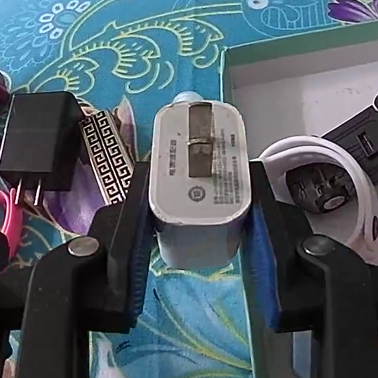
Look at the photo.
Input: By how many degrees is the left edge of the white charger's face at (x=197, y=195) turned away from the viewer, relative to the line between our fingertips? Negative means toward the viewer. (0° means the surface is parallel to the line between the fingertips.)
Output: 0
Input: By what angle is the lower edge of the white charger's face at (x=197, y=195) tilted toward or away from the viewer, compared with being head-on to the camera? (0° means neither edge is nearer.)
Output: 25 deg toward the viewer
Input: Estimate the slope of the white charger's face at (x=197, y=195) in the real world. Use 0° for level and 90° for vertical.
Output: 10 deg
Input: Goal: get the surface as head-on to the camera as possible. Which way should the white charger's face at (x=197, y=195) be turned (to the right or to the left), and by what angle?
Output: 0 deg
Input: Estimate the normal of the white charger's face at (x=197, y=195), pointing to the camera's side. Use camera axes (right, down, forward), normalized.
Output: [-0.01, -0.44, -0.90]
